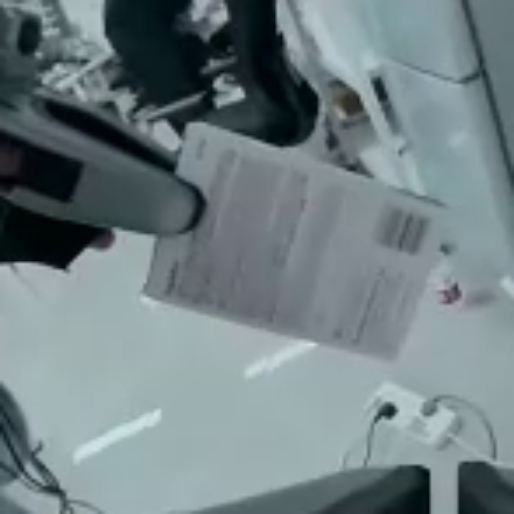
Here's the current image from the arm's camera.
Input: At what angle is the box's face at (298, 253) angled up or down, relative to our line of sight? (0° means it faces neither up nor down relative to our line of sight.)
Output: 16° down
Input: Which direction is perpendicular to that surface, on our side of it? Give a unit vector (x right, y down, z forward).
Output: (-0.10, 0.28, -0.95)
